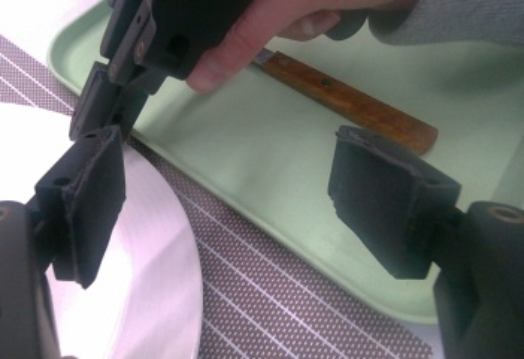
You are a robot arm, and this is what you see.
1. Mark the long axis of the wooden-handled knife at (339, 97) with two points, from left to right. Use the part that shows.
(256, 54) and (432, 146)
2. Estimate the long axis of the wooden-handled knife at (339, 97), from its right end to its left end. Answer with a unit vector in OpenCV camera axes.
[-0.80, -0.55, 0.23]
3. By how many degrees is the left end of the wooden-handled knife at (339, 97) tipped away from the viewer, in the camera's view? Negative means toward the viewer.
10
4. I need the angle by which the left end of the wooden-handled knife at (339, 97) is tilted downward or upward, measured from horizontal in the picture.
upward by 28 deg
